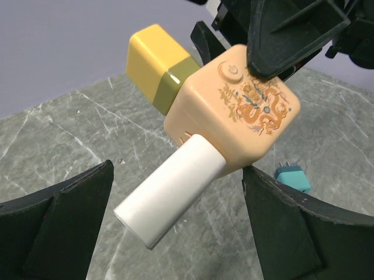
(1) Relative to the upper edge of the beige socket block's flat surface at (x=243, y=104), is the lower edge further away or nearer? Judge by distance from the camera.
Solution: Nearer
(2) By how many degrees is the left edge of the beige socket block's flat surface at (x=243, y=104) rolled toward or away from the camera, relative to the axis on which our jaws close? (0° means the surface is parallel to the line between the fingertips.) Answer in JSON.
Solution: {"direction": "toward", "degrees": 17}
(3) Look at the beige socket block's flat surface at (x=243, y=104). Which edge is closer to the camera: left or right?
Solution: Left
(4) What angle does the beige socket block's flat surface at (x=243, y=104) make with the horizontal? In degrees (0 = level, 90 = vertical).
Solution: 30 deg
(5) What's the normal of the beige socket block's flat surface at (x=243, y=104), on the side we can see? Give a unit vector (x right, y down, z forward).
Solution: [0.29, -0.32, -0.90]
